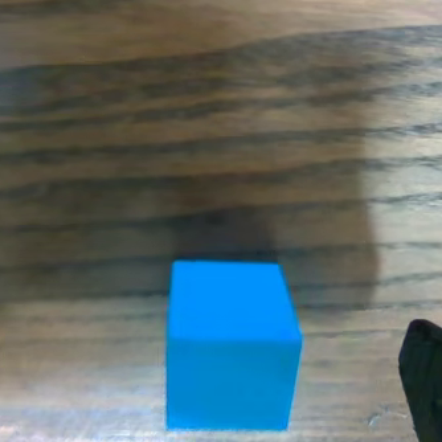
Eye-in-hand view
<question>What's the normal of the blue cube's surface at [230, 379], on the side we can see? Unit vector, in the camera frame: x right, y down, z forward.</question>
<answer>(0.03, 0.33, -0.94)</answer>
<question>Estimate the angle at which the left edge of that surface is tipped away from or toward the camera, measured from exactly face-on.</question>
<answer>Toward the camera by 3°.</answer>
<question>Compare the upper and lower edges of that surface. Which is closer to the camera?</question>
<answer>The upper edge.</answer>
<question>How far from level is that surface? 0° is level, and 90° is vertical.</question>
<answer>7°.</answer>
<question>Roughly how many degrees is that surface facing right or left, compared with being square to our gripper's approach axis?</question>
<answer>Right by 3°.</answer>
